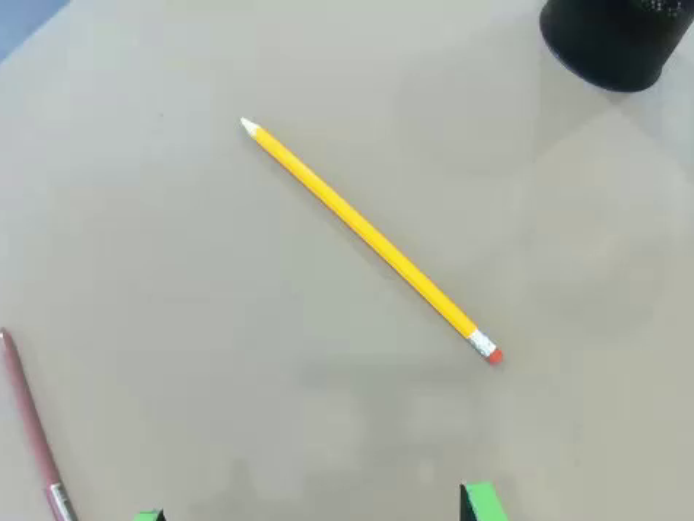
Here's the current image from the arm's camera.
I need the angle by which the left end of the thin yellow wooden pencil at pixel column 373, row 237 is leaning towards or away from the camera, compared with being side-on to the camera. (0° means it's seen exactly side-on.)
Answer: 17 degrees away
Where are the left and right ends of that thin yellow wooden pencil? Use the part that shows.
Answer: column 239, row 120 and column 499, row 362
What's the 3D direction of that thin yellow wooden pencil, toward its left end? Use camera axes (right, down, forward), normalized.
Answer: (-0.69, -0.67, 0.27)
